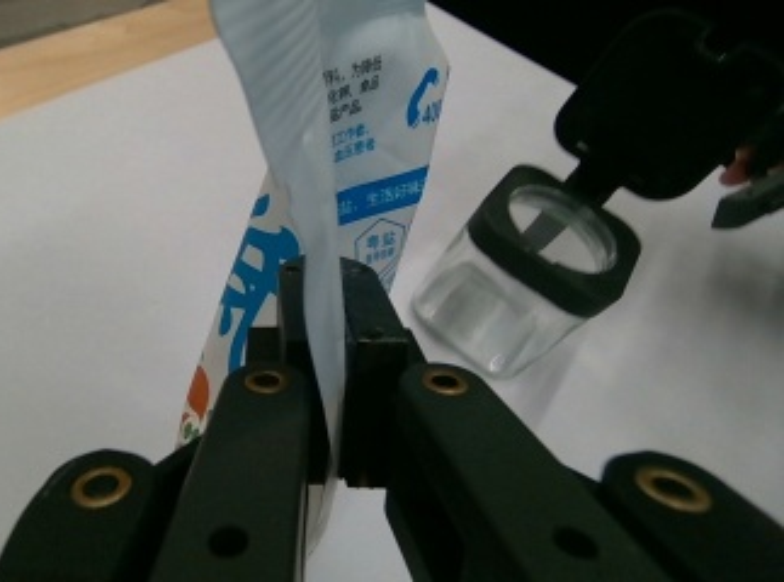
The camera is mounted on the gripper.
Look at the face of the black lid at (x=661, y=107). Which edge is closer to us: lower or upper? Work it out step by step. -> Normal (right, down, forward): x=-0.38, y=0.41, z=-0.83
Result: upper
